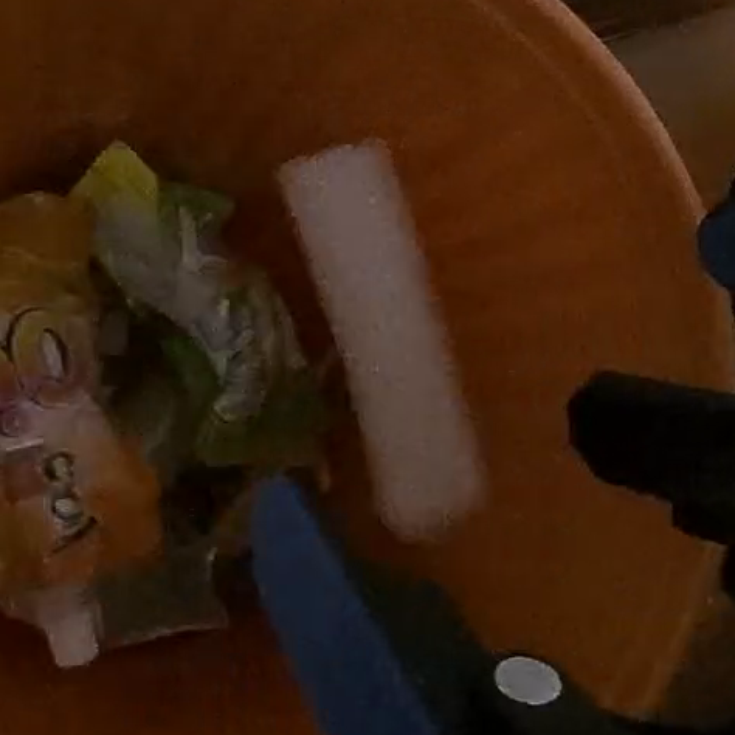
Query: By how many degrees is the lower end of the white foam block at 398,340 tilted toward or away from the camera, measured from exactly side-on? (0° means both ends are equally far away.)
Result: 6 deg away
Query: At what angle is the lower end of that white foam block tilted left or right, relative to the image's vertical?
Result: 15 deg right
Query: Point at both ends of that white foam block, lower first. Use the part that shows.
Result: 443,539 and 340,143
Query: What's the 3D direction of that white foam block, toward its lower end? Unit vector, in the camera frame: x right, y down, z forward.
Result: [0.26, 0.96, 0.12]
